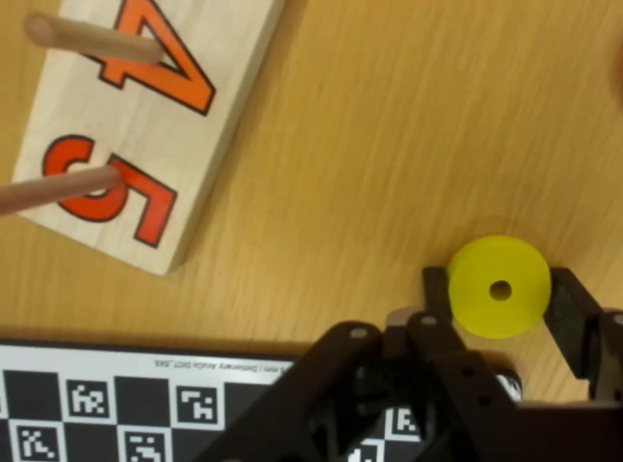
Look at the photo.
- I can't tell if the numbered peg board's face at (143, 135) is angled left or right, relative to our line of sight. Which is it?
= left
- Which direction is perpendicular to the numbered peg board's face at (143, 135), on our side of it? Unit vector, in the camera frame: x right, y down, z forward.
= [-0.20, 0.27, -0.94]
